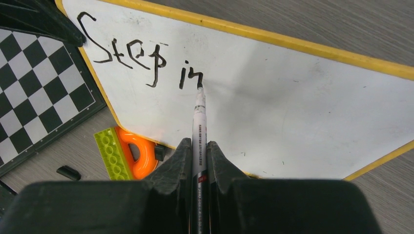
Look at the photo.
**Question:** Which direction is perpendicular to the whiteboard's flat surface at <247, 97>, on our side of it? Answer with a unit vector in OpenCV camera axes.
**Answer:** [-0.33, 0.76, -0.56]

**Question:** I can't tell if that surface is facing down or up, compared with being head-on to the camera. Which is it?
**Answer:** Down.

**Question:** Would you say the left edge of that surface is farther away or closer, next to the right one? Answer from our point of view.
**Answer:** Farther away.

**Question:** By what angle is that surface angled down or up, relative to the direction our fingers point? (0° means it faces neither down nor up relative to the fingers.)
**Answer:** 4 degrees down.

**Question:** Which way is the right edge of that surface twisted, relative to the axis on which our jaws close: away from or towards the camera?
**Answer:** Towards the camera.

